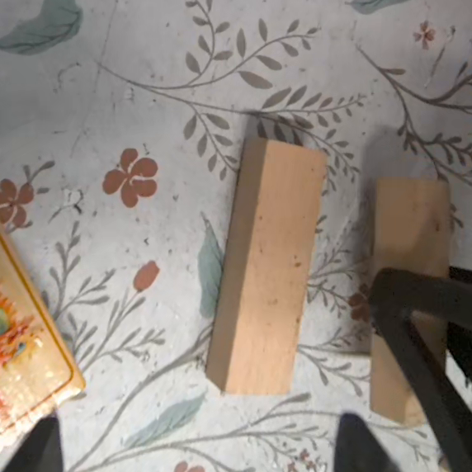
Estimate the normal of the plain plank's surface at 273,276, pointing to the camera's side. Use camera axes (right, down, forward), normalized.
(0.48, 0.17, -0.86)
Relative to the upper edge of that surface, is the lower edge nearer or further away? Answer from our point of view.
further away
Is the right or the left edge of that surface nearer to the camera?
left
